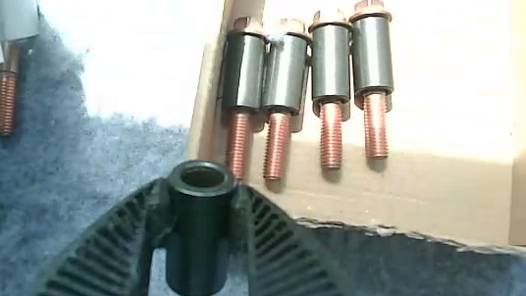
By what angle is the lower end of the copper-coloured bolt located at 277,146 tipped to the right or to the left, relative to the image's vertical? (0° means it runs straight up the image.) Left by 8 deg
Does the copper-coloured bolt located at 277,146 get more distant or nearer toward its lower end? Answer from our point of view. Nearer
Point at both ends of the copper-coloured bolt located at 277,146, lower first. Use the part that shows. 272,180 and 281,111
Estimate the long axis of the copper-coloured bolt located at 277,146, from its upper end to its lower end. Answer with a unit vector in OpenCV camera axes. (-0.14, 0.98, -0.14)
